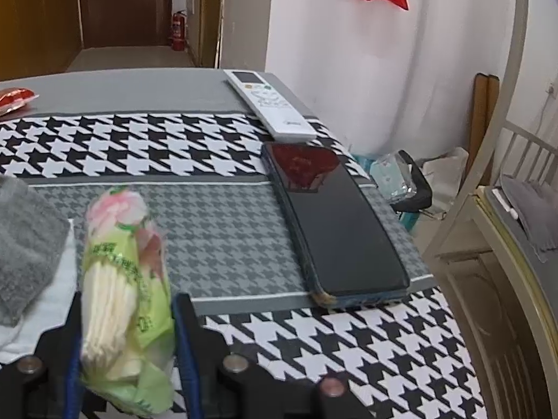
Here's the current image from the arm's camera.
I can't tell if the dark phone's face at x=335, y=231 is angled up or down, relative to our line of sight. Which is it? up
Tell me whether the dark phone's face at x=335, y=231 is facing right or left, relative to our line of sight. right
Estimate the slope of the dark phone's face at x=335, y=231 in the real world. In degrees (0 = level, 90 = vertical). 1°
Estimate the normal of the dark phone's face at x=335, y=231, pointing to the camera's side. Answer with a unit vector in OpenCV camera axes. [0.24, -0.76, -0.61]
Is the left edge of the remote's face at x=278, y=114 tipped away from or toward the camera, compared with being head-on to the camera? toward
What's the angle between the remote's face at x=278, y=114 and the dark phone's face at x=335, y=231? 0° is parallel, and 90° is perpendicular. 2°
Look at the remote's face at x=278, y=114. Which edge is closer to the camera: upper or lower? lower
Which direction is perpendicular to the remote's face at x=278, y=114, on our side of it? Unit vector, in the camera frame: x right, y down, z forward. [0.25, -0.73, -0.63]
